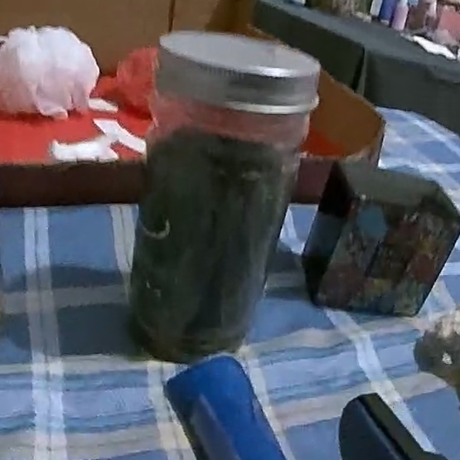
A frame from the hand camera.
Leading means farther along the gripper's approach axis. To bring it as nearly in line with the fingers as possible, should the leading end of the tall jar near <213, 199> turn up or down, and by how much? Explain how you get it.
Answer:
Ends: lower <181, 363>; upper <240, 34>
Axis, upper to lower (right, down, forward): [-0.18, 0.83, 0.52]
Fingers: [-0.20, -0.22, 0.95]
Result: turn it up by 69°
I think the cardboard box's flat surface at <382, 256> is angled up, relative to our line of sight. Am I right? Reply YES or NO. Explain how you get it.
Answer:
Normal (right, down, forward): [0.06, 0.55, -0.83]
Result: NO
